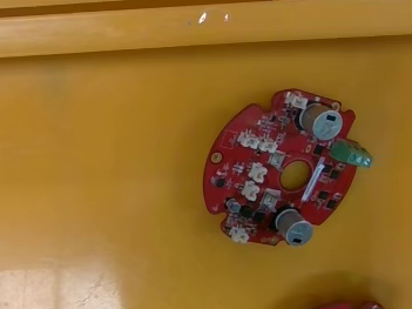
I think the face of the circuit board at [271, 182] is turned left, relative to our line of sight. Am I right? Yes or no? No
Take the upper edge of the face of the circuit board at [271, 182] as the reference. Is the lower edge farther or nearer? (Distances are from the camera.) Farther
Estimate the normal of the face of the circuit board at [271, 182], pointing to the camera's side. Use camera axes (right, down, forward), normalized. [0.33, 0.41, -0.85]
